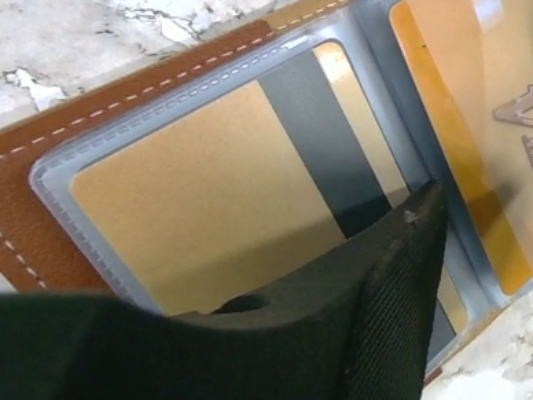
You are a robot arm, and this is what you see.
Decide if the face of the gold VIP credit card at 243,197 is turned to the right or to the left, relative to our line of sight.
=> right
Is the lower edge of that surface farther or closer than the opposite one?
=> farther
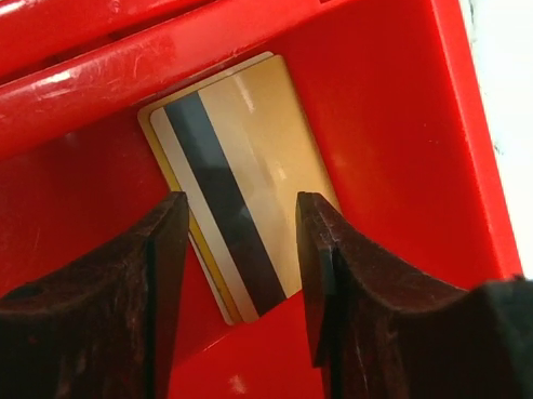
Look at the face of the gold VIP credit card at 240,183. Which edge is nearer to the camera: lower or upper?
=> upper
